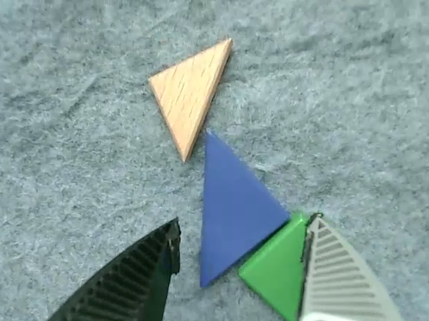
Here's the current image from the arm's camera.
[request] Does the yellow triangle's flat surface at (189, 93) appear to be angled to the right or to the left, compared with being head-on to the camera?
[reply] Left.
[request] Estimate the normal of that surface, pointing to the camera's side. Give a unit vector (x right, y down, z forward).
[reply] x=-0.08, y=0.07, z=-0.99
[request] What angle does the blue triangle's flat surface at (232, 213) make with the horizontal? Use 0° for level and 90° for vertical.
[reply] 2°.
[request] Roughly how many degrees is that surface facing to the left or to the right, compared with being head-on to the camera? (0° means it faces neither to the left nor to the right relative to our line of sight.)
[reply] Left by 1°.
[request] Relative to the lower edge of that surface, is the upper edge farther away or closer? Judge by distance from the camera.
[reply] Closer.
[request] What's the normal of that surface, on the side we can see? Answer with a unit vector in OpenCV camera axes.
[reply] x=-0.07, y=0.10, z=-0.99
